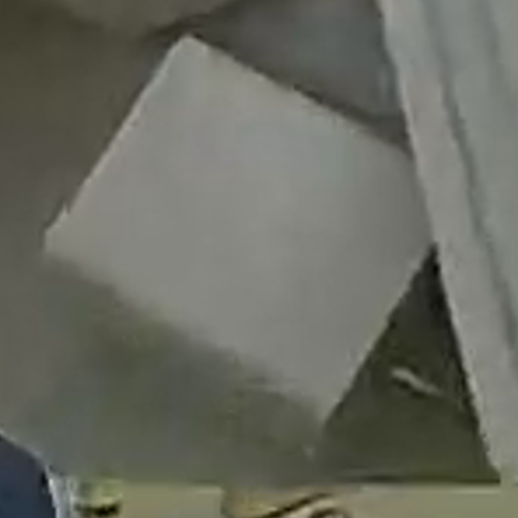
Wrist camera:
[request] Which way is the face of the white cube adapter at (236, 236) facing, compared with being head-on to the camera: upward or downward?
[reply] Upward.
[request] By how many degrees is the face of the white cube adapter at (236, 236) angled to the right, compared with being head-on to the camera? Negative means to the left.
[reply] -6
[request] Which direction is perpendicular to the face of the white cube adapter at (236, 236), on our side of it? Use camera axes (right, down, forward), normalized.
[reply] [-0.08, -0.38, -0.92]
